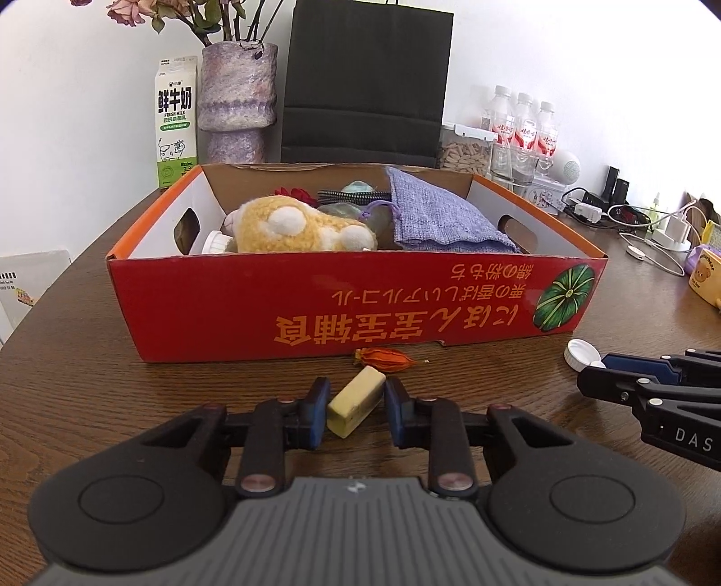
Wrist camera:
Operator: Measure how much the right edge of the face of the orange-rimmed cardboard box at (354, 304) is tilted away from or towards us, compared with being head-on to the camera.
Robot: 14° away
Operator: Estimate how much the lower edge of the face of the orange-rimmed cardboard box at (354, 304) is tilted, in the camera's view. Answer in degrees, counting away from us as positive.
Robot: 39
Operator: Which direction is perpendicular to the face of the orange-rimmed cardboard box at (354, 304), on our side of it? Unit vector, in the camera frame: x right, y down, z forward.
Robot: (0.20, 0.59, -0.79)
